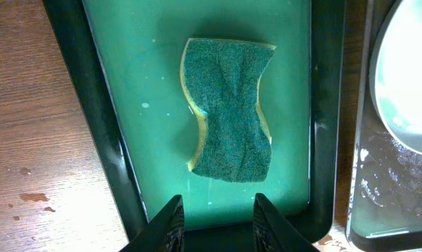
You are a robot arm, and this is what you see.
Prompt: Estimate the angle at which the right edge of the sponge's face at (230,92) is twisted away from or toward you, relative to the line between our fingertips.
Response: Away by 3 degrees.

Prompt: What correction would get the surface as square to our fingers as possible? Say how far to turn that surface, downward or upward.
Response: Turn it down by 4 degrees.

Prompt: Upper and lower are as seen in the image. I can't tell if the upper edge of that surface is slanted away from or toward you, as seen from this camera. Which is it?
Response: Toward.

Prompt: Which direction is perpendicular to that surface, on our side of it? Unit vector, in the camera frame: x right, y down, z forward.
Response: (0.01, 0.37, -0.93)

